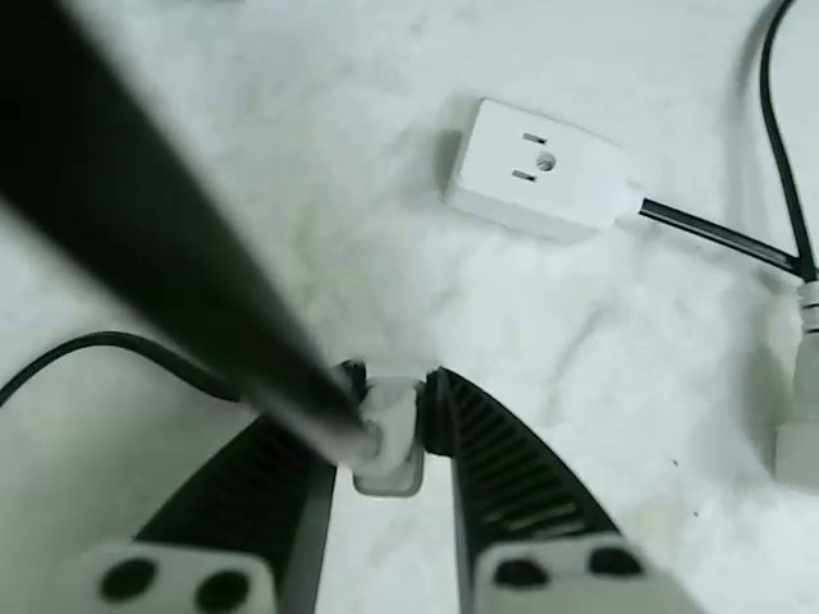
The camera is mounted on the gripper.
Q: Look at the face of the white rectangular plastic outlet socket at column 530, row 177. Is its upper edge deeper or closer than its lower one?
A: deeper
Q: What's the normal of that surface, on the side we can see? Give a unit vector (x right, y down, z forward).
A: [0.06, -0.16, -0.98]
